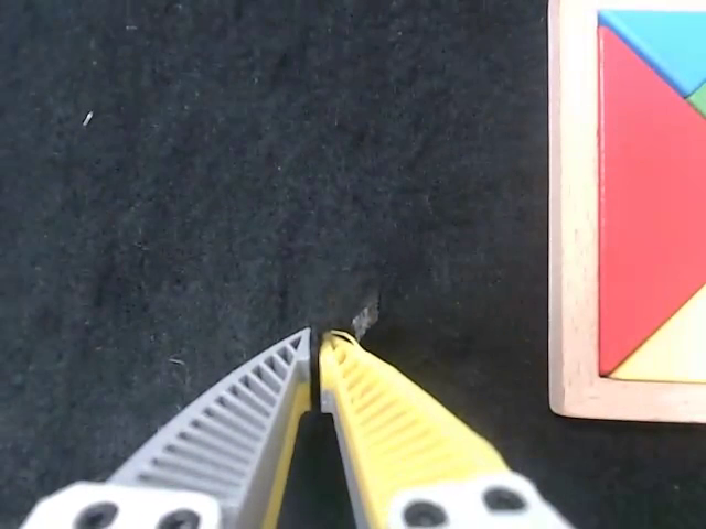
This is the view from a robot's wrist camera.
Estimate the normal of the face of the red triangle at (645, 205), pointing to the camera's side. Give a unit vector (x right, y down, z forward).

[-0.02, -0.10, -0.99]

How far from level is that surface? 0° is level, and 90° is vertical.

0°

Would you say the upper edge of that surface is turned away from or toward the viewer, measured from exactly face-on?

away

